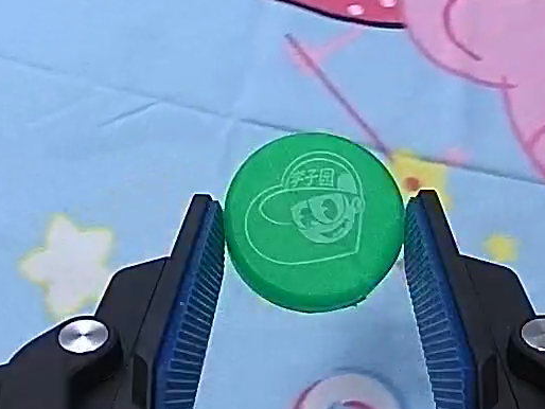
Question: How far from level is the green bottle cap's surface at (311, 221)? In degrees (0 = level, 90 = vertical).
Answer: 11°

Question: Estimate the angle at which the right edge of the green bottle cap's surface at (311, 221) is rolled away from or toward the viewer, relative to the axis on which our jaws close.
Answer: Away from the viewer by 4°

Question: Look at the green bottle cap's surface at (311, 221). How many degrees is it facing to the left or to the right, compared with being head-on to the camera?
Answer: To the right by 5°

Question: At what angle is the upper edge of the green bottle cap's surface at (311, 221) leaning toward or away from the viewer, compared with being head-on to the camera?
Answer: Away from the viewer by 15°

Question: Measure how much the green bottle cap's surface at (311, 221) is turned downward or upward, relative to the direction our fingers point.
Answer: Upward by 45°

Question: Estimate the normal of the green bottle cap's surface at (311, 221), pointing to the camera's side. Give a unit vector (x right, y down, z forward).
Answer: [0.03, -0.28, -0.96]

